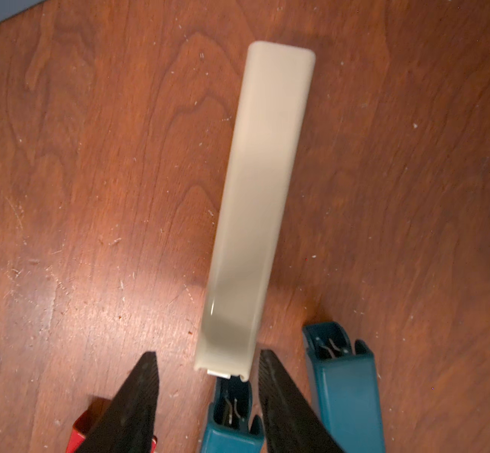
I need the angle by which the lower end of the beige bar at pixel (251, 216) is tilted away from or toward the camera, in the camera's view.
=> 6° away
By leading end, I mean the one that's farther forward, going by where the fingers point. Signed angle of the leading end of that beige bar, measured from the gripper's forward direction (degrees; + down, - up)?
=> -71
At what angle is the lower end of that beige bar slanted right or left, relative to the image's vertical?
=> 11° left
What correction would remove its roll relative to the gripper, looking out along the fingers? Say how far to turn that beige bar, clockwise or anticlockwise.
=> Turn it 11° anticlockwise
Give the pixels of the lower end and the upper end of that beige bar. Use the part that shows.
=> (220, 376) and (284, 44)
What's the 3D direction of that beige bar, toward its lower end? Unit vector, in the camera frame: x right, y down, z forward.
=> x=-0.20, y=0.97, z=0.12
